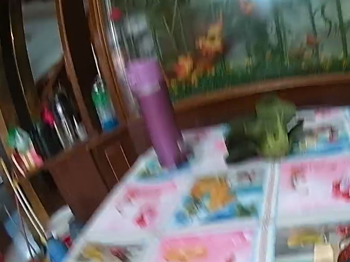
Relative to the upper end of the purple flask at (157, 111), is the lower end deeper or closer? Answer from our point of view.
deeper
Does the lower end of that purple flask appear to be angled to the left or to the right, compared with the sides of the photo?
right
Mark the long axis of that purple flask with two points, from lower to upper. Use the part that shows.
(178, 165) and (139, 57)
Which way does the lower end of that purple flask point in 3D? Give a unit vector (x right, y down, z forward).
x=0.36, y=0.90, z=0.23
